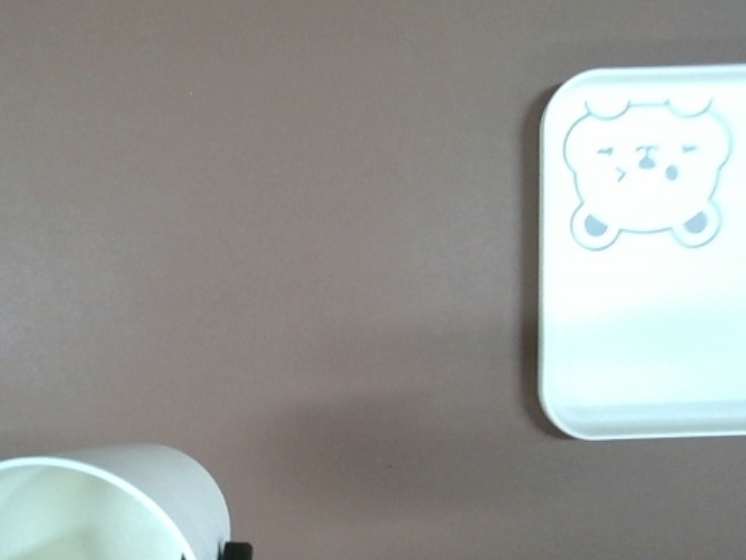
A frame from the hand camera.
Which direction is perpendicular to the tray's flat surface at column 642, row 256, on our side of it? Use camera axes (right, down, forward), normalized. (0.20, -0.07, -0.98)
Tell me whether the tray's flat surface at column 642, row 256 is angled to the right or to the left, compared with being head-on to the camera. To the right.
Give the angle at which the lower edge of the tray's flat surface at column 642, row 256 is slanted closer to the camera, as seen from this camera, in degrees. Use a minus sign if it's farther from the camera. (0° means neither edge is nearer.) 6
